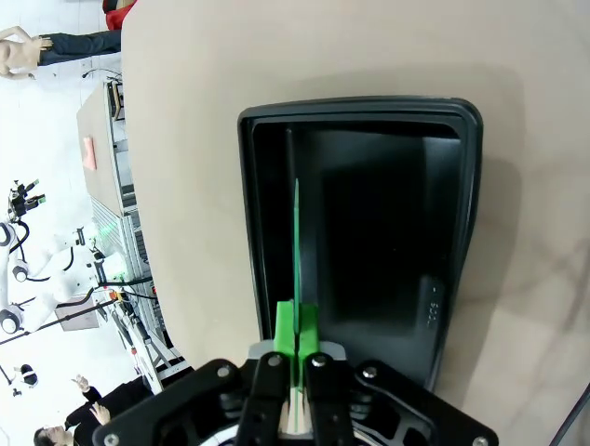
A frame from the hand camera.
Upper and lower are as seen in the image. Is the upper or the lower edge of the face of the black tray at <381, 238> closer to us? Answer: the upper edge
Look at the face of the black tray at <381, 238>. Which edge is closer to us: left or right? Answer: the right edge
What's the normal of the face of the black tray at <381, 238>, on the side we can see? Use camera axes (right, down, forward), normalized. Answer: (-0.74, 0.25, -0.63)
